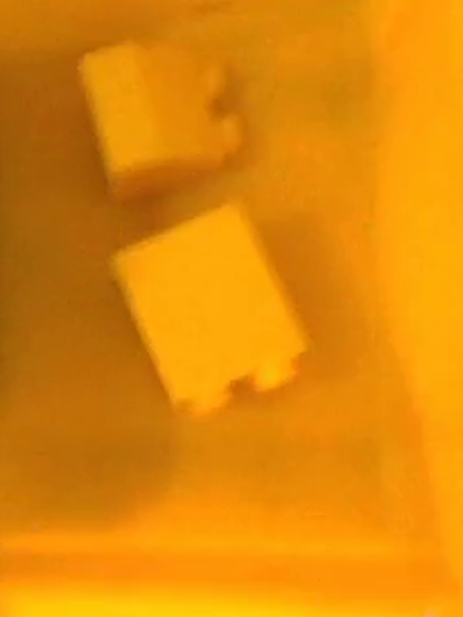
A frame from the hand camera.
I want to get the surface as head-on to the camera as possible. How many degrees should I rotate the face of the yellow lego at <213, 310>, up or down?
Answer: turn it down by 5 deg
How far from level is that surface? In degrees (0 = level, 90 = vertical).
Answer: 3 deg
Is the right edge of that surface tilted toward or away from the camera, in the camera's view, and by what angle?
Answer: away by 4 deg
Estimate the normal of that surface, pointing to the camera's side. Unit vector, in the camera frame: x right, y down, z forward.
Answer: x=0.09, y=-0.10, z=-0.99
